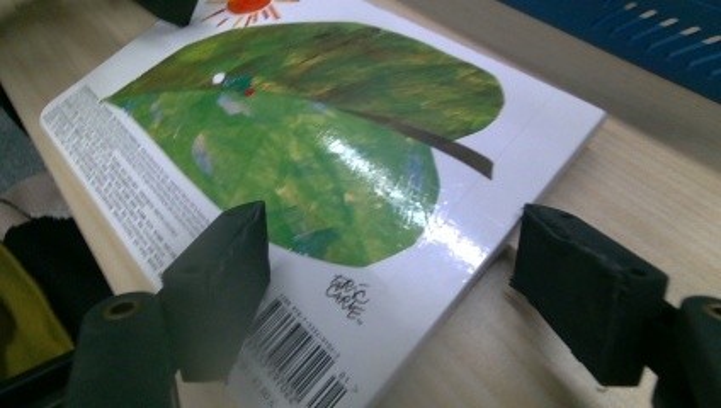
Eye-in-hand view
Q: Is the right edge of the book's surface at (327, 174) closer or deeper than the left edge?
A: closer
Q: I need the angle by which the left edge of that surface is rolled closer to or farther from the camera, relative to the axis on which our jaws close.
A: 10 degrees farther
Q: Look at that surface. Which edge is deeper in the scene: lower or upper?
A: upper
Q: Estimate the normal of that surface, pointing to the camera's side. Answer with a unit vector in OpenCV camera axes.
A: (-0.16, -0.45, -0.88)
